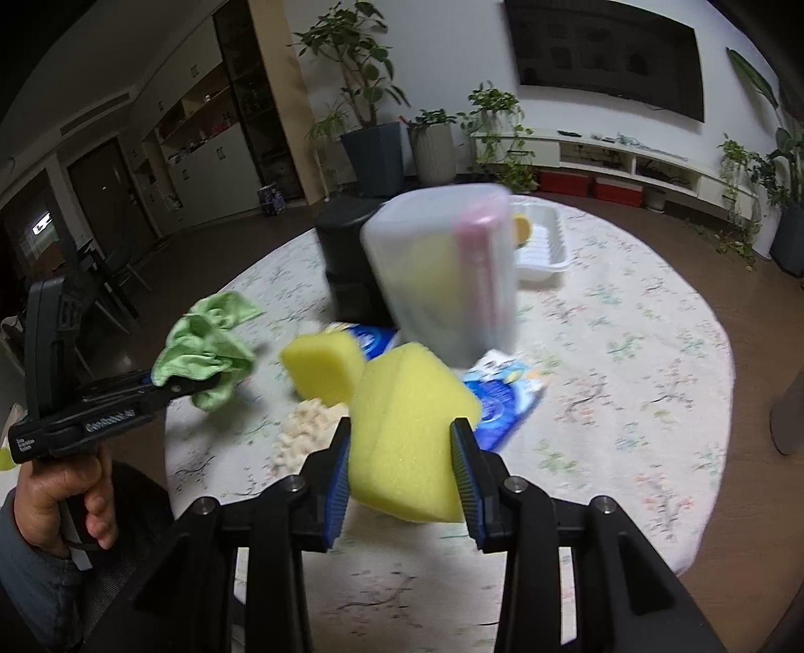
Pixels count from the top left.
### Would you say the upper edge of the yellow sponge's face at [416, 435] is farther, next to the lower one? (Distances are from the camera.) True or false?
true

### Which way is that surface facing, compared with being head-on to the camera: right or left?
right

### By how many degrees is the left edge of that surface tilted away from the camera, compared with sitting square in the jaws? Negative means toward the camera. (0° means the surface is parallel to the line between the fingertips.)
-34

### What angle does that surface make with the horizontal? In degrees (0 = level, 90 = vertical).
45 deg

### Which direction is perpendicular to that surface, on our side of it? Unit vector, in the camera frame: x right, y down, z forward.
x=0.56, y=-0.57, z=-0.61

